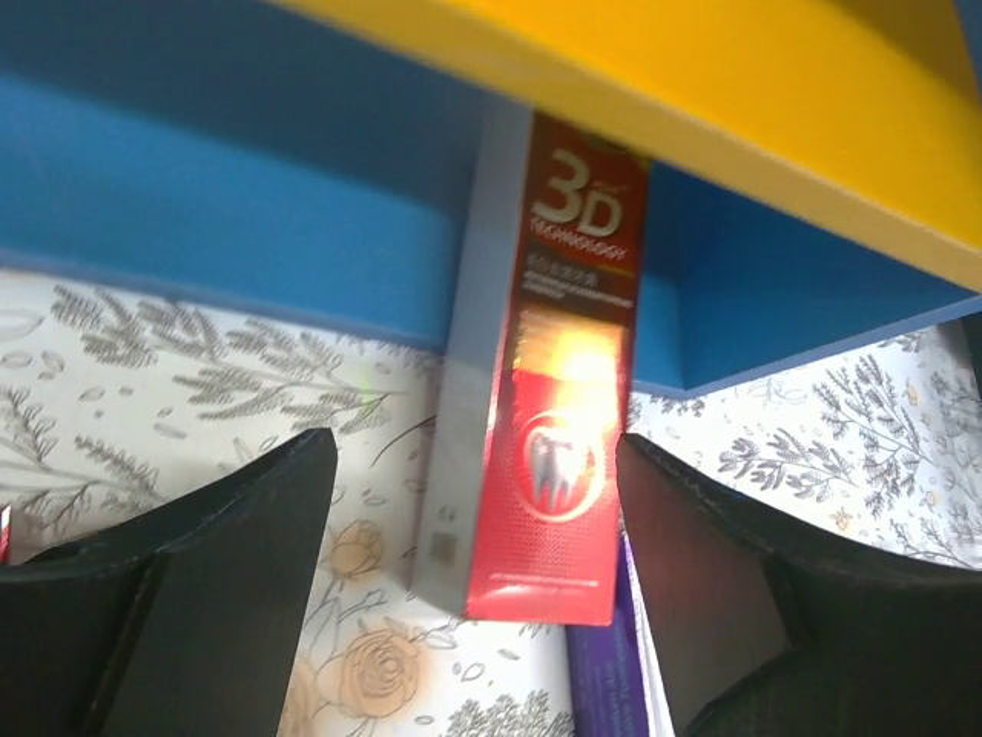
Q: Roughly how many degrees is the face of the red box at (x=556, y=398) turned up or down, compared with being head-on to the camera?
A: up by 8°
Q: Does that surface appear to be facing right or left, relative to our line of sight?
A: right
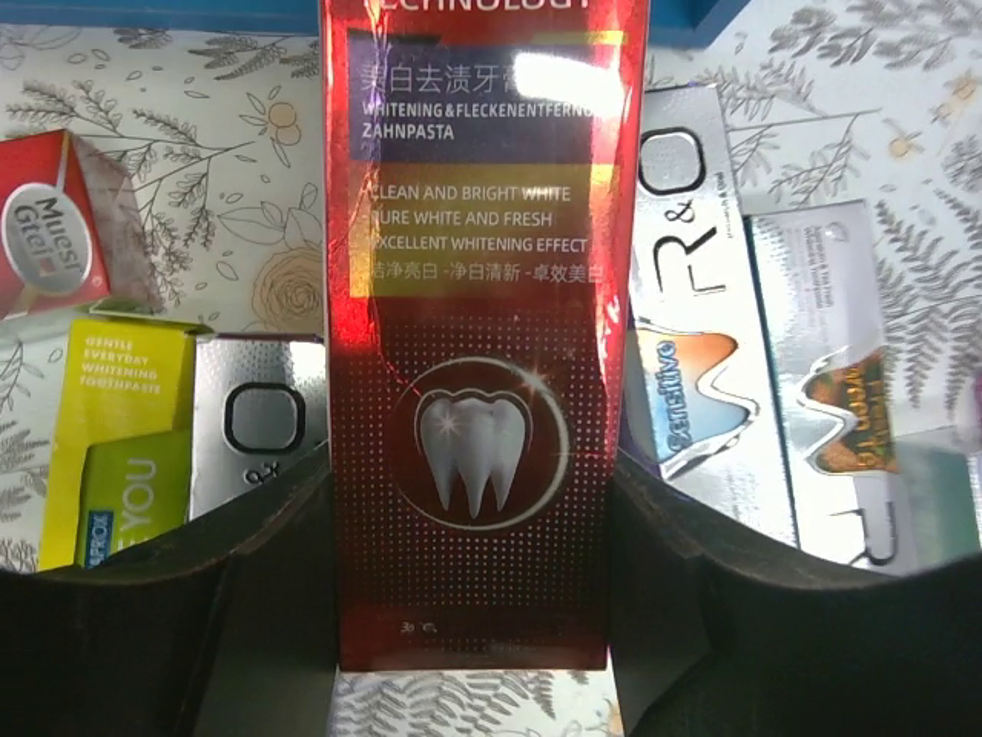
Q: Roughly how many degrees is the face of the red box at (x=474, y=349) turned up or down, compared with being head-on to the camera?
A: down by 7°
